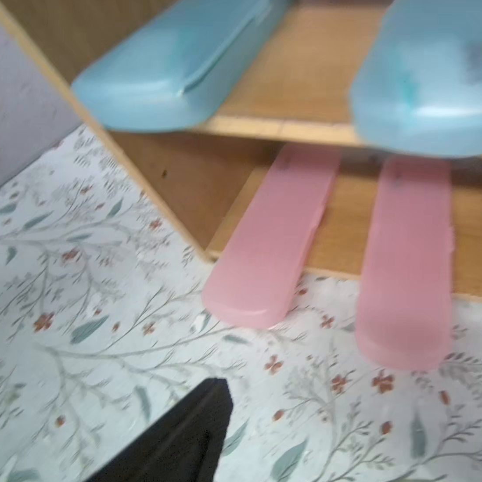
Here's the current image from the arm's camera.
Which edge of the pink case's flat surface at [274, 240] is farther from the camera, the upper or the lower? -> the upper edge
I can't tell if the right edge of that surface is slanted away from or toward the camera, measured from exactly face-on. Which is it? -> toward the camera
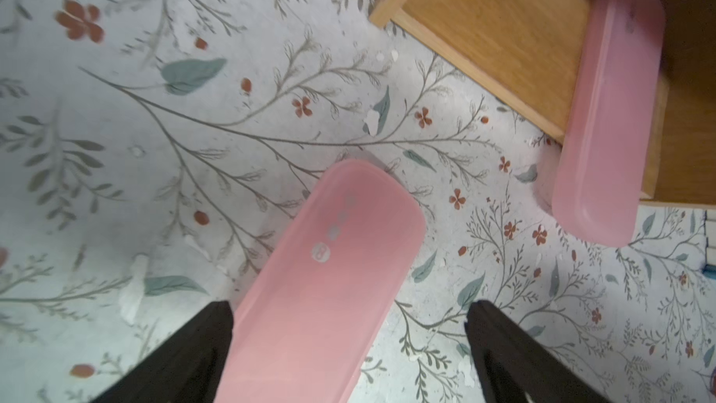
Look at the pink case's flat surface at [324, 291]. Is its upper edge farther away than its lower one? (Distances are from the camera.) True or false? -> false
